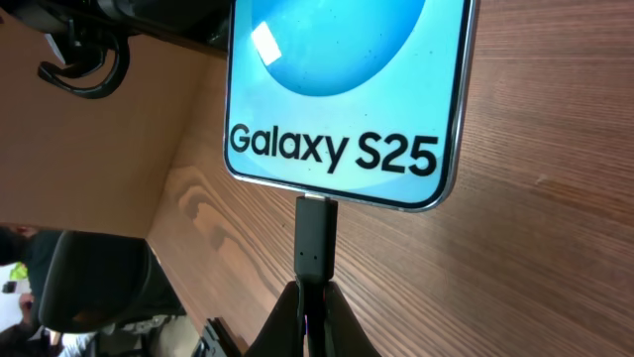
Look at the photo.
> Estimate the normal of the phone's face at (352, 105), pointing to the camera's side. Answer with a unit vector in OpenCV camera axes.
x=-0.49, y=0.05, z=-0.87
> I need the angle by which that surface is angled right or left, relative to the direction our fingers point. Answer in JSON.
{"direction": "left", "degrees": 31}
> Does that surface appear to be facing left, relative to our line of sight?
Yes.
